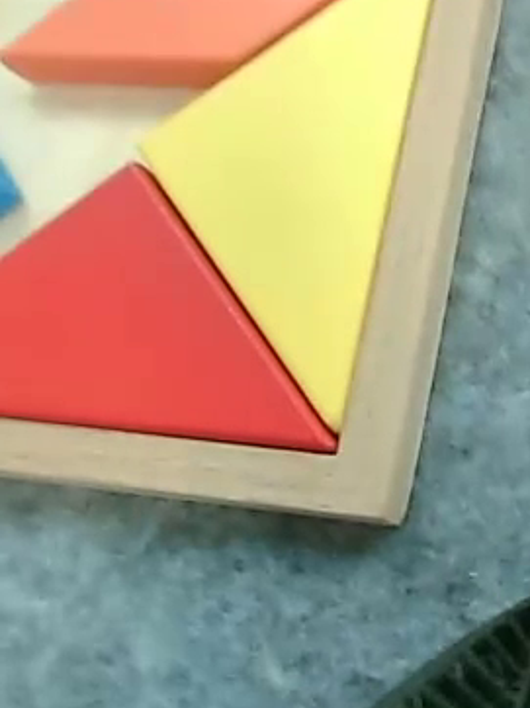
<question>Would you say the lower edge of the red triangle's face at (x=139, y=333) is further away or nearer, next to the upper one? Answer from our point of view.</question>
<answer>Nearer.</answer>
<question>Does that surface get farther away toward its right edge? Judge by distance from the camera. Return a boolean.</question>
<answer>False</answer>
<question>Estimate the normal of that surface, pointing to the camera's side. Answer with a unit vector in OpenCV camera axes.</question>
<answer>x=-0.47, y=-0.28, z=-0.84</answer>
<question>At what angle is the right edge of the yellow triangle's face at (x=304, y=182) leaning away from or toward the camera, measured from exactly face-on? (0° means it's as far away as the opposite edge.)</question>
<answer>27° toward the camera.</answer>
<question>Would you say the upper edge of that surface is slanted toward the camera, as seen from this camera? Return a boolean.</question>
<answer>False</answer>
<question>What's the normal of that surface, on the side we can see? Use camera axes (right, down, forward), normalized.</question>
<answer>x=-0.45, y=-0.30, z=-0.84</answer>
